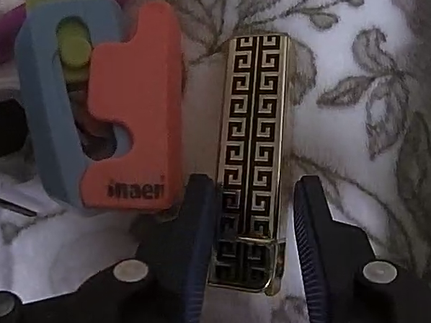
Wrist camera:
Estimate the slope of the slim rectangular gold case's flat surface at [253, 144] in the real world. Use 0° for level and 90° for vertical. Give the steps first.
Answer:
Normal (right, down, forward): x=-0.17, y=-0.25, z=-0.95
Up: x=-0.22, y=-0.13, z=-0.97
Result: 7°
